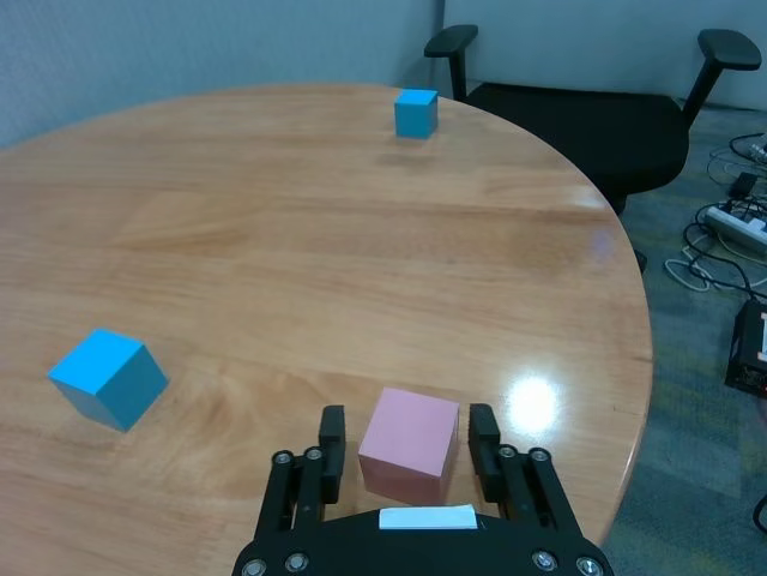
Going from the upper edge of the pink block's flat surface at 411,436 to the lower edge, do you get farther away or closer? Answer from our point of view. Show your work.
Normal (right, down, forward): x=-0.09, y=-0.75, z=-0.65
Result: Closer.
